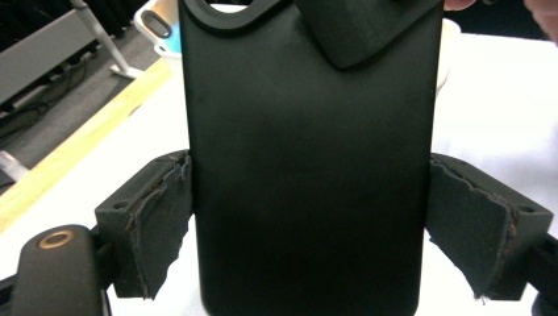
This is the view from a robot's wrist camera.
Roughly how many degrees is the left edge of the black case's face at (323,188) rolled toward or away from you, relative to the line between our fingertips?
2 degrees away from me.

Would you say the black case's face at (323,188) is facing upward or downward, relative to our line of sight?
Downward.

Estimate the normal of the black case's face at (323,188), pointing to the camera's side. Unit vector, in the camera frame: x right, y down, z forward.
[-0.04, 0.10, -0.99]

